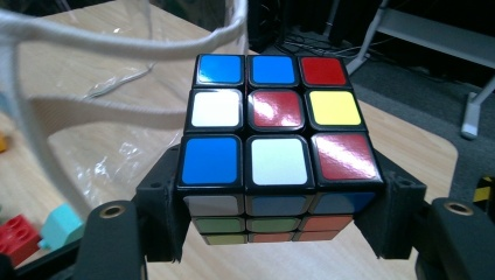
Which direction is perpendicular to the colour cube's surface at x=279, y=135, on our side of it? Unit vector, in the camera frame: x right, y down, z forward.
(0.02, -0.53, -0.85)
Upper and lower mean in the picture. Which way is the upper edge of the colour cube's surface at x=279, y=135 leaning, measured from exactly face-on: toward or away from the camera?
away
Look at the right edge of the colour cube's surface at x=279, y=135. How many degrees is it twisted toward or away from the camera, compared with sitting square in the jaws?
away by 1°
